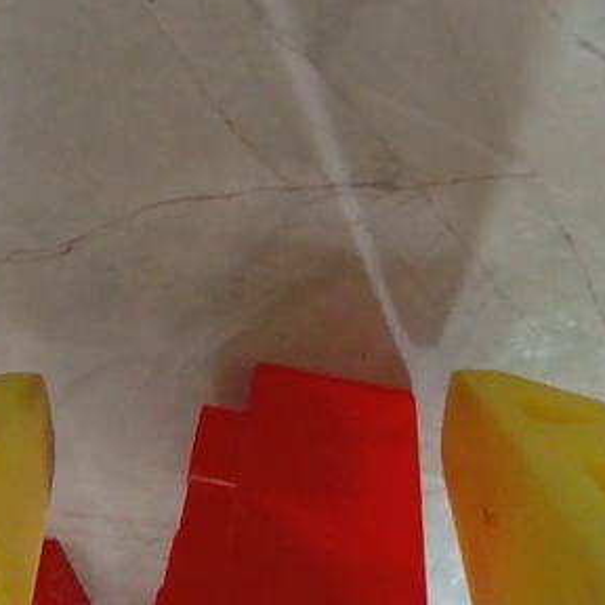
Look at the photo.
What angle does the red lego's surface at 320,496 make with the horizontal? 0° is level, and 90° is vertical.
88°.

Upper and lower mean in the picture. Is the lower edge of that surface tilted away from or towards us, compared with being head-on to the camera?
Towards us.

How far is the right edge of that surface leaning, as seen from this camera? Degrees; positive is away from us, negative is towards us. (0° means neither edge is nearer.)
13

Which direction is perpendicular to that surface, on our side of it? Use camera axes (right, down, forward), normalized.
x=0.17, y=-0.73, z=-0.66

